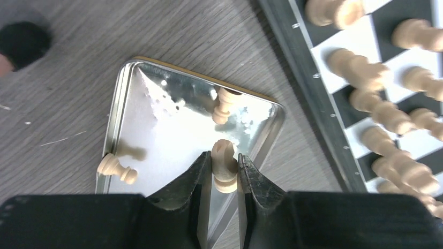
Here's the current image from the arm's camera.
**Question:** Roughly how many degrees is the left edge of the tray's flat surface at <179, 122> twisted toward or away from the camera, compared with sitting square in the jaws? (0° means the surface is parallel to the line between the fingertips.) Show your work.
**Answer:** Normal (right, down, forward): (0.08, 0.51, -0.85)
Line between the fingertips: (1.00, 0.00, -0.02)
Result: 6° toward the camera

